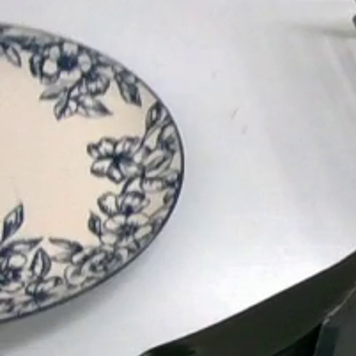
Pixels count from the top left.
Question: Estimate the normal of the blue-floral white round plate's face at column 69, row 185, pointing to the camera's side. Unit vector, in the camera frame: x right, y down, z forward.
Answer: [0.07, -0.58, -0.81]

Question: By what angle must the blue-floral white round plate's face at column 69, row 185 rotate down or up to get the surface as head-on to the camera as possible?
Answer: turn it down by 35°

